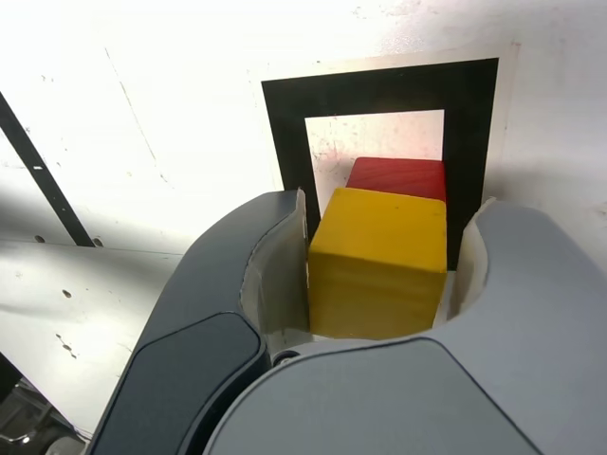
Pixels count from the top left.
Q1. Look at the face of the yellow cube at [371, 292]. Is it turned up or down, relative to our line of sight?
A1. Down

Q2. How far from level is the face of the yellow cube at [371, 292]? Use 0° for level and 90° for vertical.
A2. 5 degrees

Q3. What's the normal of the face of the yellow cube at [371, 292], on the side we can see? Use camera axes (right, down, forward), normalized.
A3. (-0.28, 0.50, -0.82)

